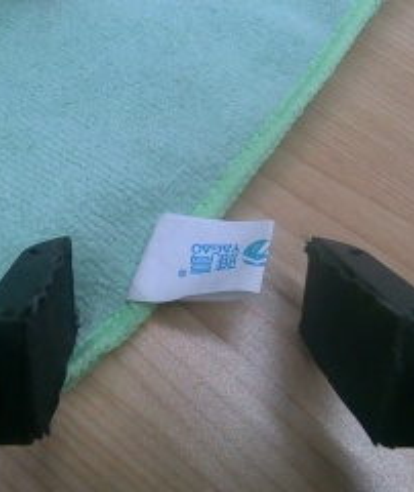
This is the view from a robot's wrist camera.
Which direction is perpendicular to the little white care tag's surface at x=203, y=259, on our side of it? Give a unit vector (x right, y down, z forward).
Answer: [-0.03, -0.35, -0.94]
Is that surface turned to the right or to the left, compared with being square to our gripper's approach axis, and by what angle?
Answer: 11 degrees left
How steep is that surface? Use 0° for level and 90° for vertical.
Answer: 8 degrees
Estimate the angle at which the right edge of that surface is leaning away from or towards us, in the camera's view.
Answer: 2 degrees towards
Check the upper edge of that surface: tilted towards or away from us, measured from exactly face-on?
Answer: away
